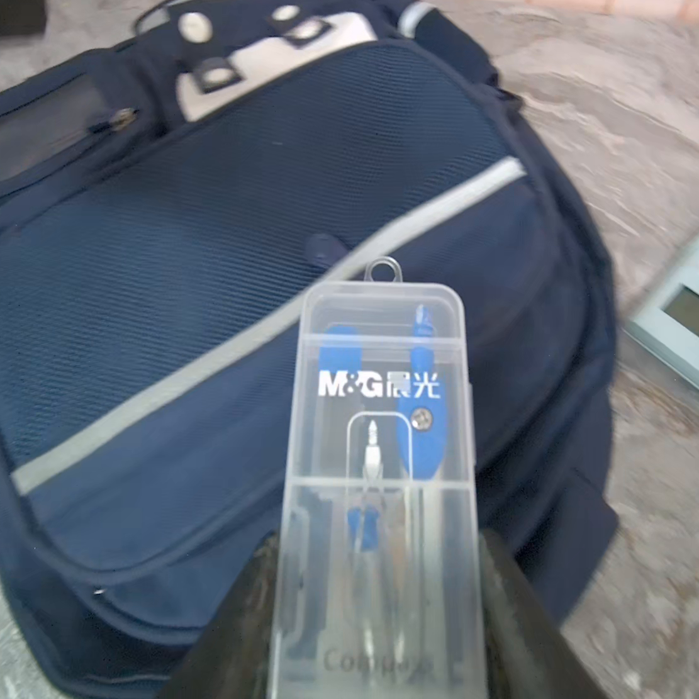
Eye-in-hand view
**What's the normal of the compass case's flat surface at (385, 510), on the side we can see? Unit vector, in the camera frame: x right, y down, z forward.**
[-0.05, -0.37, -0.93]

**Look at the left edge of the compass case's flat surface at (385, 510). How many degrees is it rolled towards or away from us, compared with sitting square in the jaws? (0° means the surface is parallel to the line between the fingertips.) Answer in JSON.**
{"direction": "none", "degrees": 0}

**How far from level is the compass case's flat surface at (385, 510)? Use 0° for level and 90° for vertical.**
8°

